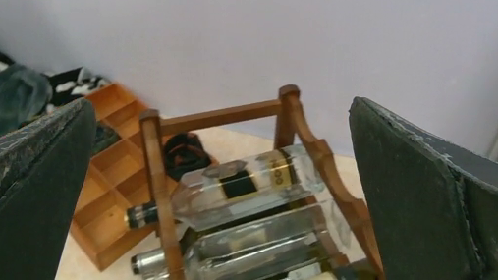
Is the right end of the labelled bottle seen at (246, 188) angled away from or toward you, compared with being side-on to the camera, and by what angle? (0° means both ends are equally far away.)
4° away from me
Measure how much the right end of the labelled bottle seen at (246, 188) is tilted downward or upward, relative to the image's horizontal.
18° upward
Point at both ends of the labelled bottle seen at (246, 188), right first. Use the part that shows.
(317, 164) and (173, 211)
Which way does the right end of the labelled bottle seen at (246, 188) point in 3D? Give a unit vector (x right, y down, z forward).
x=0.95, y=-0.29, z=0.11
